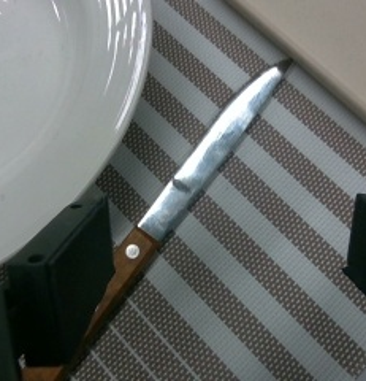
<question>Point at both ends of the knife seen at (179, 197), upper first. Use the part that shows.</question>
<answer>(281, 55) and (72, 347)</answer>
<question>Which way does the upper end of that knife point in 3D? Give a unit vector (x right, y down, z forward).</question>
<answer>(0.57, -0.80, 0.16)</answer>
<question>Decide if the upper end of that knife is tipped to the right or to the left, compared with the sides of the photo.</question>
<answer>to the right</answer>
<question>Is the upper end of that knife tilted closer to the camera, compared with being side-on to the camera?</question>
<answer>no</answer>
